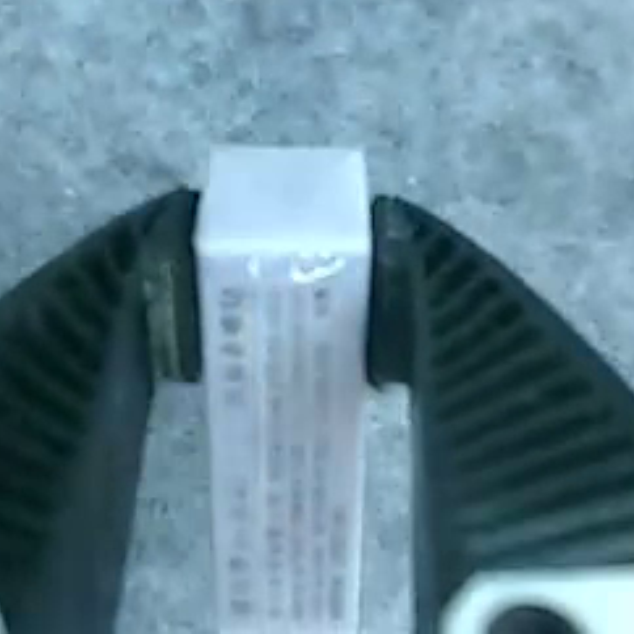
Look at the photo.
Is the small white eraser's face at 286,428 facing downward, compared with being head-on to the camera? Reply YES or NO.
YES
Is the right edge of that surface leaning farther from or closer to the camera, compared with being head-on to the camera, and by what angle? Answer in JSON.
{"direction": "farther", "degrees": 3}
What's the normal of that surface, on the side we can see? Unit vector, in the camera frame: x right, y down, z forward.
[0.06, 0.66, -0.75]
